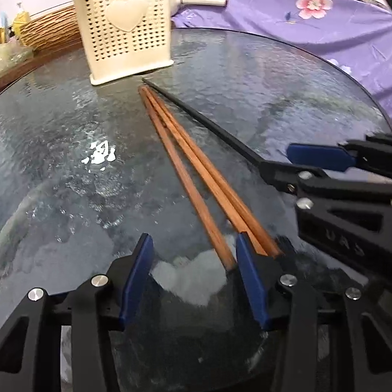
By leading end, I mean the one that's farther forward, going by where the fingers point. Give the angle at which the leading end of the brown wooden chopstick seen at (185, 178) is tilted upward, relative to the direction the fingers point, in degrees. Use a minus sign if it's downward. 33
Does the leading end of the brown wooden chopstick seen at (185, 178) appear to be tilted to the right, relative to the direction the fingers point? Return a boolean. false
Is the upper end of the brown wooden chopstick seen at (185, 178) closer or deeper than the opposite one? deeper
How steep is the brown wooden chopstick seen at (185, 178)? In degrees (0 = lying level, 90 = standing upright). 1°
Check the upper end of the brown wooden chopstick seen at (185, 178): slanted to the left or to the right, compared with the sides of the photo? left
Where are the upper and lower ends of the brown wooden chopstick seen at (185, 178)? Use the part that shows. (139, 87) and (232, 268)
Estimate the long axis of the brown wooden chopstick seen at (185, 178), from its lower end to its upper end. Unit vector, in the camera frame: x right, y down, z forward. [-0.38, -0.73, 0.56]
